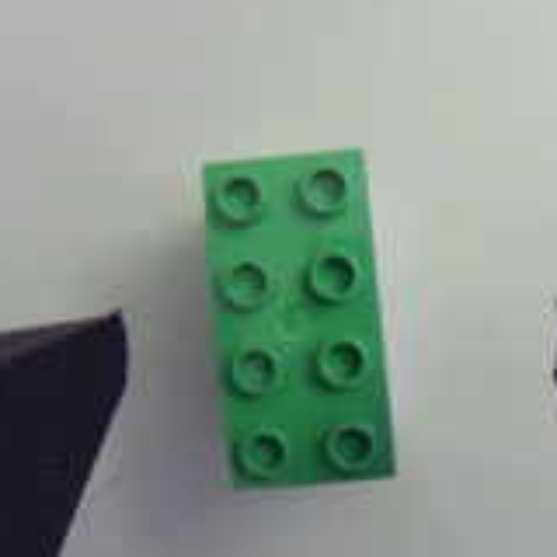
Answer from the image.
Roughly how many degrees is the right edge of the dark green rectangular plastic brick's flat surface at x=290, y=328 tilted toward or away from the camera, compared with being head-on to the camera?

4° toward

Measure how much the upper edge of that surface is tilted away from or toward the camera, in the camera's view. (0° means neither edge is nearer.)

6° toward

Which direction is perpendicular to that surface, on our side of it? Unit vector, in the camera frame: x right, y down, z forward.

(-0.08, 0.04, -1.00)

